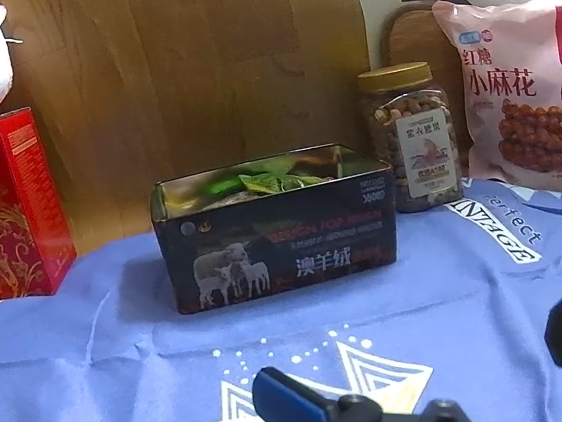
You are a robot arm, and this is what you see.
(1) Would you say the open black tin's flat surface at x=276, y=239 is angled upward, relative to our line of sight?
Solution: No.
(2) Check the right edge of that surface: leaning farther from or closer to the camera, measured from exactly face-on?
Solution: Farther from the camera.
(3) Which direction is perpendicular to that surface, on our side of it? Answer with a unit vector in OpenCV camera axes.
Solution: (0.27, 0.27, -0.92)
